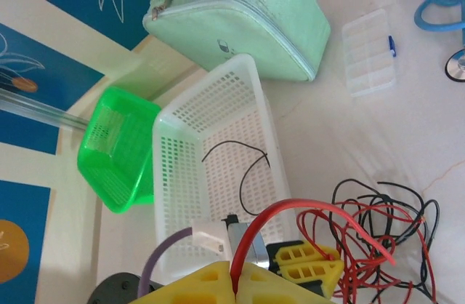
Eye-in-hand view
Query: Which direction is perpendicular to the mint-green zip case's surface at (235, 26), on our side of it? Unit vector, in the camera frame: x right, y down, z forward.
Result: (-0.32, 0.95, -0.06)
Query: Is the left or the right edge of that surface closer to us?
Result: Right
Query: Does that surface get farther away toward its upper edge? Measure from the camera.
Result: Nope
